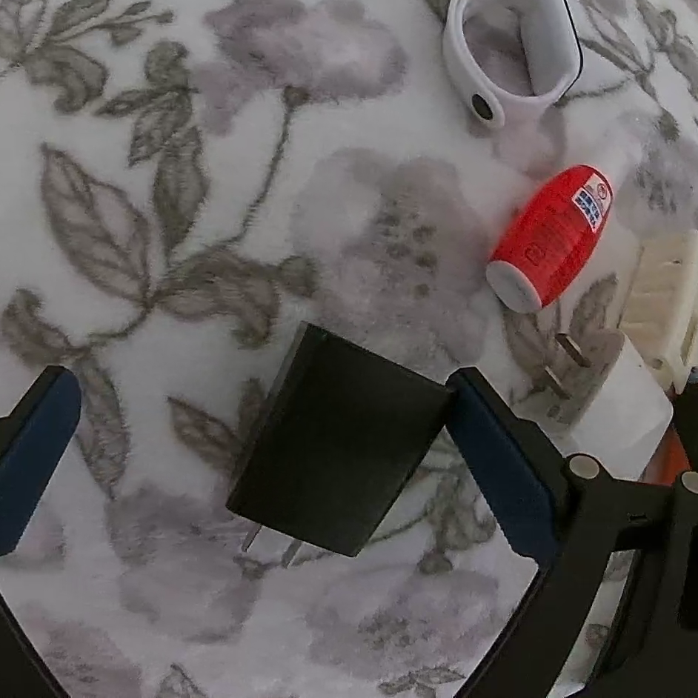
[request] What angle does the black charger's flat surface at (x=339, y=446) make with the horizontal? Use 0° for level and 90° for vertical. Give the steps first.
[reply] Normal (right, down, forward): (0.12, 0.21, -0.97)
Up: (0.20, 0.07, -0.98)
Result: 10°
